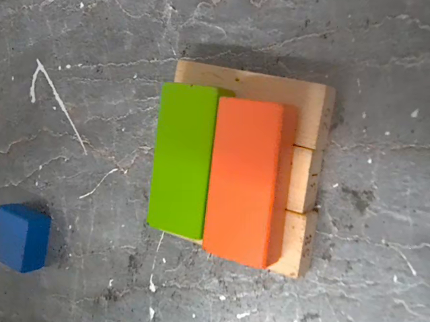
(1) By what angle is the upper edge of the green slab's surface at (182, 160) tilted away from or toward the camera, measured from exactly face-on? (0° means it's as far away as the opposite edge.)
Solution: toward the camera by 1°
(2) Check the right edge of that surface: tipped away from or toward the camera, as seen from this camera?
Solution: toward the camera
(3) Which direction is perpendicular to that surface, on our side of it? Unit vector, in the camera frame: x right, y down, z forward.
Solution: [-0.54, 0.01, -0.84]
